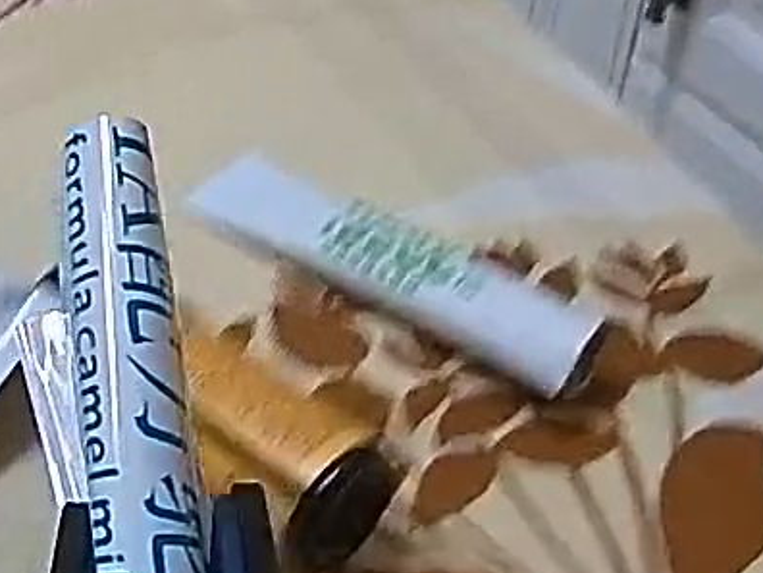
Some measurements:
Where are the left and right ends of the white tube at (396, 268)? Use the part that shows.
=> (205, 170) and (586, 368)
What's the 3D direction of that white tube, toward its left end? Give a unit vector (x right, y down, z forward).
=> (-0.74, -0.40, 0.54)
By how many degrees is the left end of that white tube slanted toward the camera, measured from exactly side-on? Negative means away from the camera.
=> -34
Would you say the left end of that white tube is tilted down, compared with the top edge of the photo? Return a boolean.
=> false
